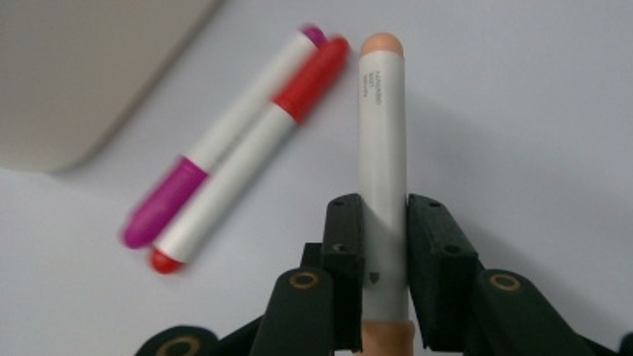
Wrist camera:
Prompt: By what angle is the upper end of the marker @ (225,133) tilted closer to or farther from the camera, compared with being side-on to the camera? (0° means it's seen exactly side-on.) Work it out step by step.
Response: Ends: upper (318,28); lower (125,245)
Axis, lower to upper (right, down, forward): [0.63, -0.77, 0.13]
Result: 4° farther.

